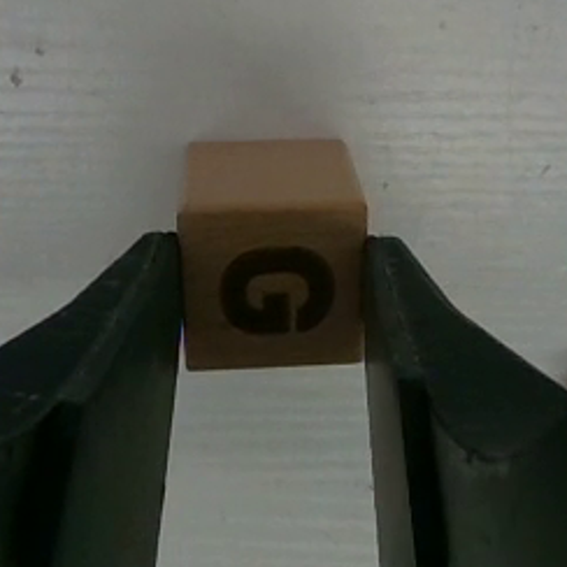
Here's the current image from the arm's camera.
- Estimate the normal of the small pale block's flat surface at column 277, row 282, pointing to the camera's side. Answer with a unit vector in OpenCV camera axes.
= (0.09, 0.44, -0.90)
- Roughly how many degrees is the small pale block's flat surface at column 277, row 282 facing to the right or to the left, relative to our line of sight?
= 5° right
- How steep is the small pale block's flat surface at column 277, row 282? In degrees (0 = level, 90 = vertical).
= 3°
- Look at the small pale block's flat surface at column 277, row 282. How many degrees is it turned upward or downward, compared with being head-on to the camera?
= 26° down
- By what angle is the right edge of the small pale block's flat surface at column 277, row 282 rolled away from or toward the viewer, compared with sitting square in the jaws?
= 6° away
